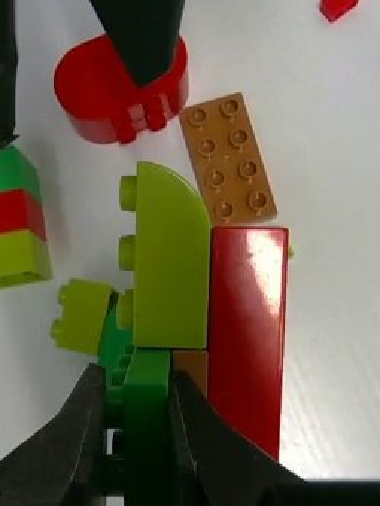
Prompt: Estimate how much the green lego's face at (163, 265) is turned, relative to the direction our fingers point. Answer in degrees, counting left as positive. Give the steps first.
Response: Normal (right, down, forward): (-0.01, 0.02, -1.00)
Fingers: (-0.06, -0.70, 0.71)
Result: 7

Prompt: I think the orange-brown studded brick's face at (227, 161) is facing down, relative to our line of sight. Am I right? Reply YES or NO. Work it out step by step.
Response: Normal (right, down, forward): (-0.02, -0.21, -0.98)
Result: NO

